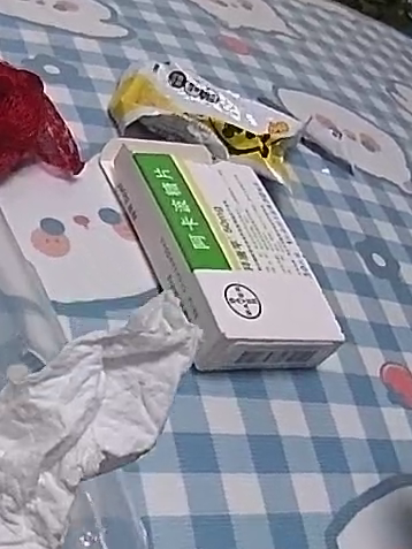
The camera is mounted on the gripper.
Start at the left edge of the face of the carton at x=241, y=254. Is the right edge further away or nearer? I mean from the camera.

Further away

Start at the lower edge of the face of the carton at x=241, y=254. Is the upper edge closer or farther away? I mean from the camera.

Farther away

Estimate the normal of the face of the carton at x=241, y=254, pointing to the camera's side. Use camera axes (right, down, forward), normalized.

(0.44, -0.64, -0.63)

